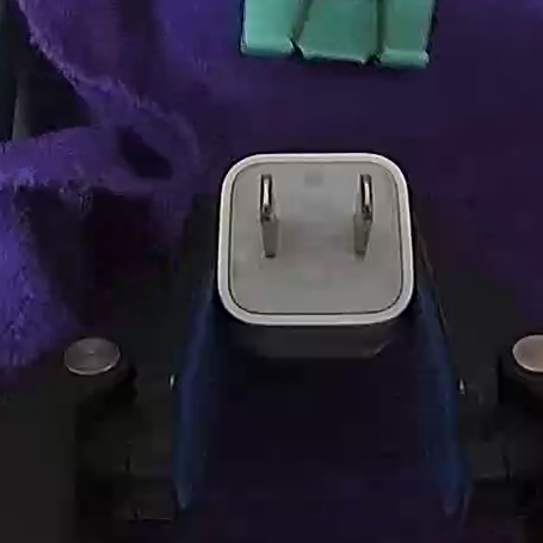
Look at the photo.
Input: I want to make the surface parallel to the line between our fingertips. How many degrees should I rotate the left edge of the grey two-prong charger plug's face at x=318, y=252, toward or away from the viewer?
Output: turn it 1° away from the viewer
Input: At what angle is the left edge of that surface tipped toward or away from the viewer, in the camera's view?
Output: 3° toward the viewer
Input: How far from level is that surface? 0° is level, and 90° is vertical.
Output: 10°
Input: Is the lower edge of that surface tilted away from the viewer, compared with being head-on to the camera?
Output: no
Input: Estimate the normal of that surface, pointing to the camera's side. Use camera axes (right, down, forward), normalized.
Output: x=-0.01, y=-0.28, z=-0.96
